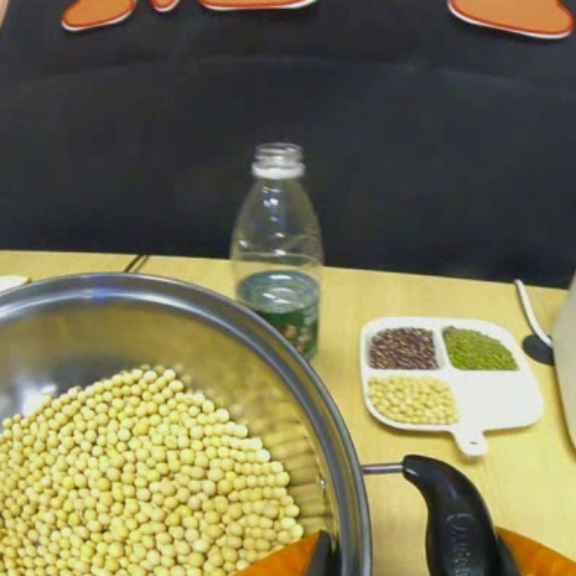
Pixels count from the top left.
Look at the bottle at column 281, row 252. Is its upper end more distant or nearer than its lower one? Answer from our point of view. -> Nearer
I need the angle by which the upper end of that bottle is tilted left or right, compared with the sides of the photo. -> 7° left
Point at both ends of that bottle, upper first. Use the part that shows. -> column 269, row 144 and column 298, row 359
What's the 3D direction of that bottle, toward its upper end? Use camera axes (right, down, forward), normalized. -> x=-0.13, y=-0.95, z=-0.28
